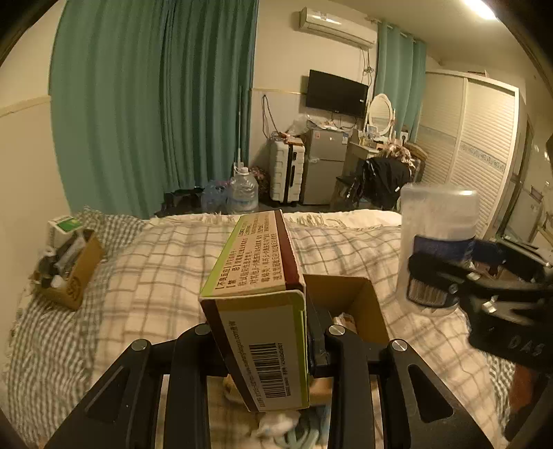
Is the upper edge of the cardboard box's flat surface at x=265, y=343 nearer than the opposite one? Yes.
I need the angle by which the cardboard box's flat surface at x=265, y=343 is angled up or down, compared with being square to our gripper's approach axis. Down by 3°.
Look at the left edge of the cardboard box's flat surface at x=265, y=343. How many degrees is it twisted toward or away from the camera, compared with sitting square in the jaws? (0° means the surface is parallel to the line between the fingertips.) Away by 2°.
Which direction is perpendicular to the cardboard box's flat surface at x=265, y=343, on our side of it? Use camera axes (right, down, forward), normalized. (0.02, 0.25, -0.97)
